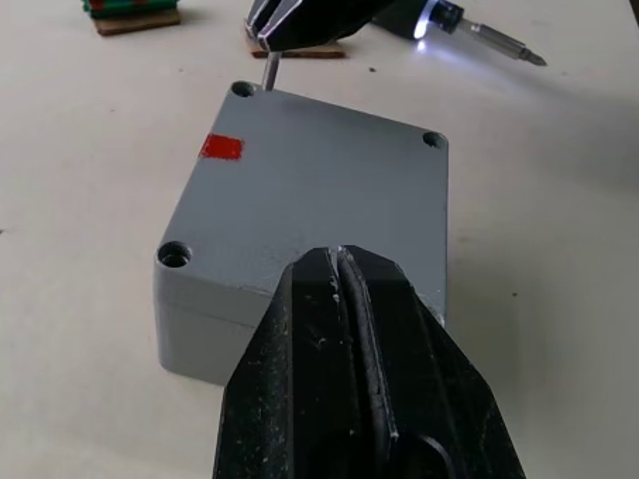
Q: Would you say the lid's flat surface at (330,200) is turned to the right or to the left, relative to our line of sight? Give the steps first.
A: Normal (right, down, forward): (0.10, -0.74, -0.67)
Result: right
